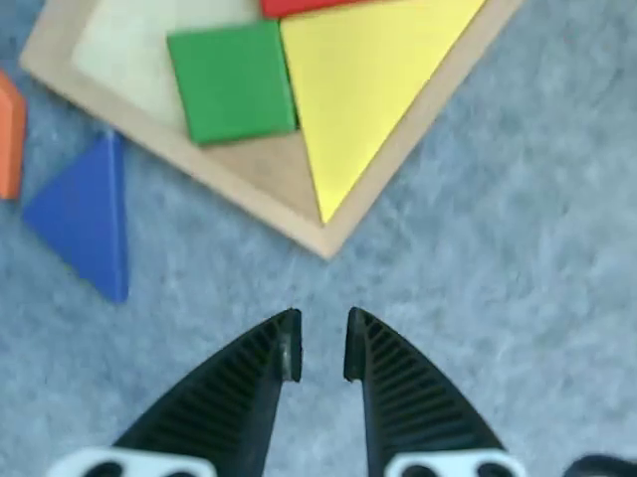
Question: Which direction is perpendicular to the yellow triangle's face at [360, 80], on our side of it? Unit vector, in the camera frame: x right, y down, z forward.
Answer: (0.01, 0.31, -0.95)

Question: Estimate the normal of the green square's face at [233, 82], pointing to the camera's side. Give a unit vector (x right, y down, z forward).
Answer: (-0.01, 0.31, -0.95)

